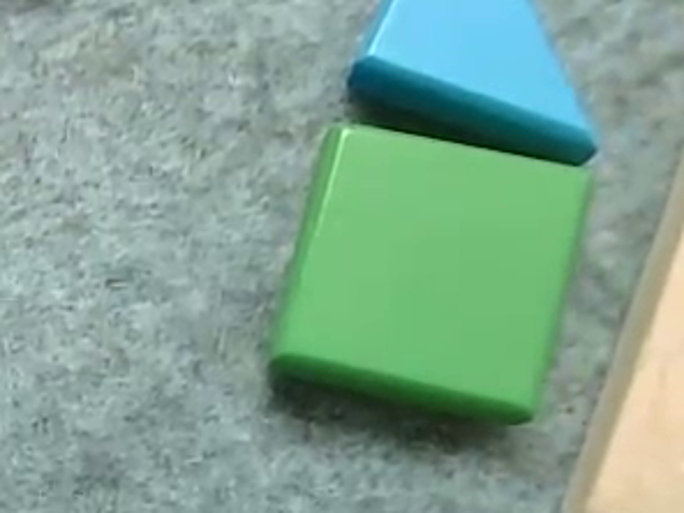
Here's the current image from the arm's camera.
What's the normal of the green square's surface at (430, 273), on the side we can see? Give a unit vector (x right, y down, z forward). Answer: (0.21, -0.29, -0.93)
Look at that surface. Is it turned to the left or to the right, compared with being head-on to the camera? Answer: To the right
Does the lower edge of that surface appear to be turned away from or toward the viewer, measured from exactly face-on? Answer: Toward the viewer
